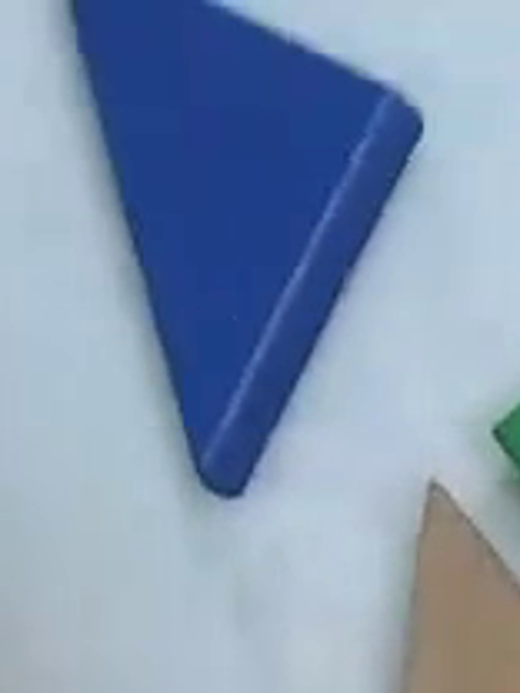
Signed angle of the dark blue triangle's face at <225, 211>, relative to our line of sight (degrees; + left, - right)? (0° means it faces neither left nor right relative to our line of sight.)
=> 32
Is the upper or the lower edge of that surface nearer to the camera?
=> The lower edge.
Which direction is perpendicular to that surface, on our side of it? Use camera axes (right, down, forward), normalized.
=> [-0.50, -0.27, -0.82]
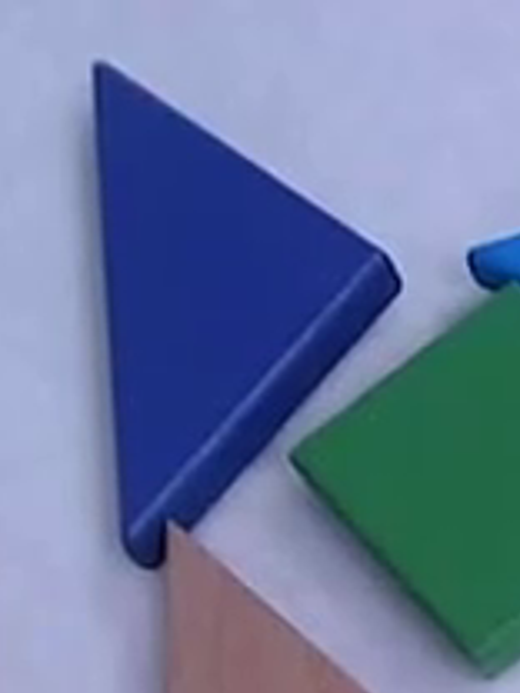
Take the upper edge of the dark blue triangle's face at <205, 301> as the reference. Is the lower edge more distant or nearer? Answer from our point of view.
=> Nearer.
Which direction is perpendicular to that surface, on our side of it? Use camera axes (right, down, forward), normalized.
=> [-0.32, -0.49, -0.81]
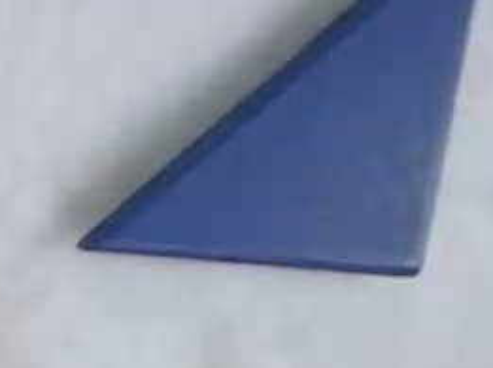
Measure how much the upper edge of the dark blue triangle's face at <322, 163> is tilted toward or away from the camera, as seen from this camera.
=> Away from the camera by 1°.
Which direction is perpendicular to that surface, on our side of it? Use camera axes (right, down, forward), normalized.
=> [0.40, -0.01, -0.92]
